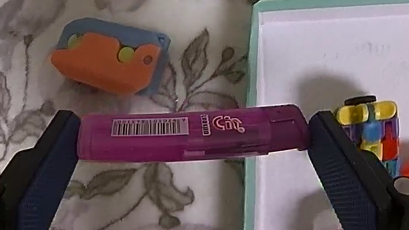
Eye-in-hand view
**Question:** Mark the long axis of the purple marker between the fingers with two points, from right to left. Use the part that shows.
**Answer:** (x=308, y=127) and (x=77, y=138)

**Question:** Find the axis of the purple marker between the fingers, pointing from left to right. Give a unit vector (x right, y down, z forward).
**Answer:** x=1.00, y=-0.05, z=0.07

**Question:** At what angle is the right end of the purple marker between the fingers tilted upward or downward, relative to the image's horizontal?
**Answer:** 3 degrees up

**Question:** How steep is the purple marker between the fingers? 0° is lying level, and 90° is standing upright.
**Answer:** 14 degrees

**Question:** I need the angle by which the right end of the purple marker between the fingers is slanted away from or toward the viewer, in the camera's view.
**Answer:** 2 degrees away

